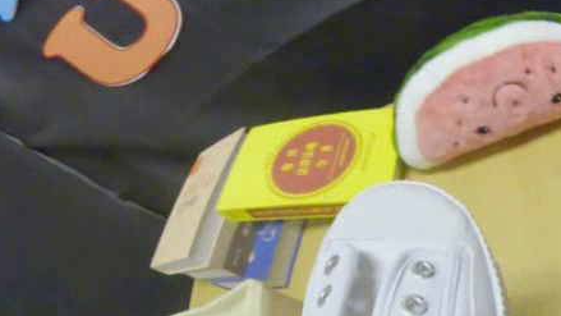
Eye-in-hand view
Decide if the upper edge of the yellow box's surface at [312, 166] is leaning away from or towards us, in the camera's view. away
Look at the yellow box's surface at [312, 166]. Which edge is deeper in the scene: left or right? left
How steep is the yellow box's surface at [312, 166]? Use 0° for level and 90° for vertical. 21°
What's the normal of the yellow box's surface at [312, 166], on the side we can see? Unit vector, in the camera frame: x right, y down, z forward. [-0.47, -0.60, -0.64]
